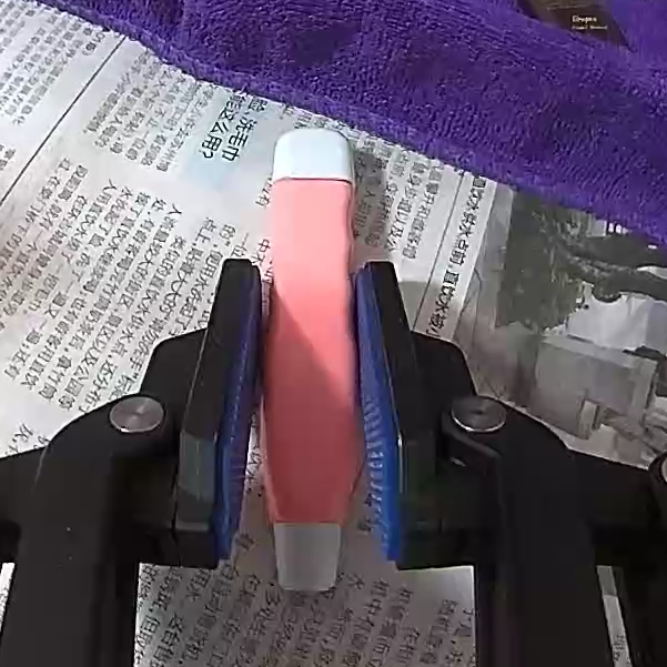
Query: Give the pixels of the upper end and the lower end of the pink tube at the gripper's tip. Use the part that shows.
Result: x=314, y=129 and x=308, y=590
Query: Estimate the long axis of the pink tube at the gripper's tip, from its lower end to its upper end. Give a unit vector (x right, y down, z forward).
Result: [0.00, -0.96, 0.29]
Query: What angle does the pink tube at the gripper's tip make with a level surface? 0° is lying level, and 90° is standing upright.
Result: 4 degrees
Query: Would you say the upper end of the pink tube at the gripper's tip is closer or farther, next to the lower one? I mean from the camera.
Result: farther
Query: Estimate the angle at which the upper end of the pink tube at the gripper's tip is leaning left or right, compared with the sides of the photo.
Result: right by 1 degree
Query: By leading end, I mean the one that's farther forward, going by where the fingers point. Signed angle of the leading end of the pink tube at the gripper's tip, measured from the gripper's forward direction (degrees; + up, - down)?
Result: 39
